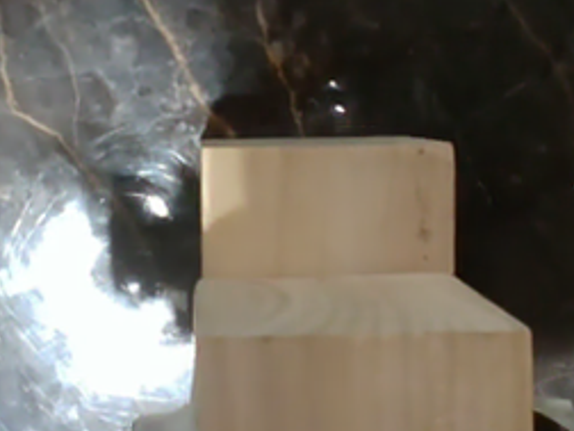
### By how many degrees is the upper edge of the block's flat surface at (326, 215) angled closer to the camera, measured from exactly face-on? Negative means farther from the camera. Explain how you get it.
Normal (right, down, forward): (0.09, 0.09, -0.99)
Result: 5

